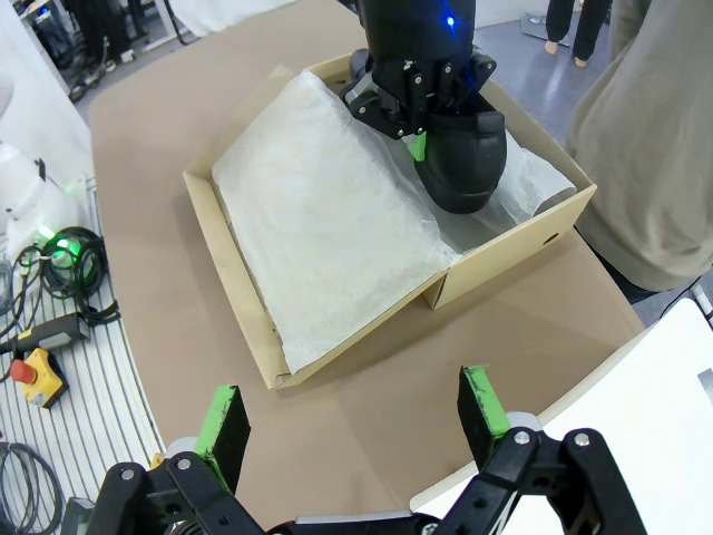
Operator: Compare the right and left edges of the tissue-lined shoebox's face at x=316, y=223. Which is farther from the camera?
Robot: the left edge
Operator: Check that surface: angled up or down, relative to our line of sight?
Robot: up
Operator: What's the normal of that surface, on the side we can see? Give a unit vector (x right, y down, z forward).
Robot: x=-0.55, y=-0.07, z=-0.83
